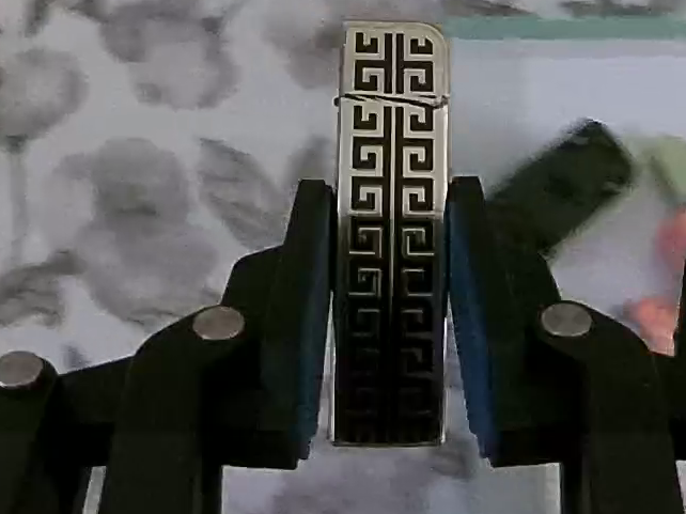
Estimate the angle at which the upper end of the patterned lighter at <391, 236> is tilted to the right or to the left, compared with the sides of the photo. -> right by 4 degrees
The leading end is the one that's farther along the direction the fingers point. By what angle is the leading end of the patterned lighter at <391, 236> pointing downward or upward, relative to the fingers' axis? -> up by 56 degrees
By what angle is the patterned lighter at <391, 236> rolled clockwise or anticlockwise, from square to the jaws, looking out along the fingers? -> clockwise by 4 degrees
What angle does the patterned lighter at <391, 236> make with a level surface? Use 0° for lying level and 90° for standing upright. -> 13 degrees
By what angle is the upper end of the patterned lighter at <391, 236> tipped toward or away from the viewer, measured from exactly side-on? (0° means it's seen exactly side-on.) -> 0 degrees
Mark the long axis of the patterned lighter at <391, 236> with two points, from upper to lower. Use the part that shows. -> <403, 22> and <377, 447>
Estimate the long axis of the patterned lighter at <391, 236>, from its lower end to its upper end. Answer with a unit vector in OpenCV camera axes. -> (0.07, -1.00, -0.03)
